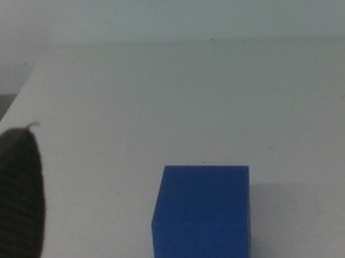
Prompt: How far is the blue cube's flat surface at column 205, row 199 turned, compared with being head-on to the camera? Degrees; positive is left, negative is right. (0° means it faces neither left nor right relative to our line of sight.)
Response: 5

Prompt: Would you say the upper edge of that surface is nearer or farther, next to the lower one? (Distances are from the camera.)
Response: farther

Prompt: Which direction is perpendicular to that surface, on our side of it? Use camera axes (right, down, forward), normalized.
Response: [-0.09, -0.77, -0.63]

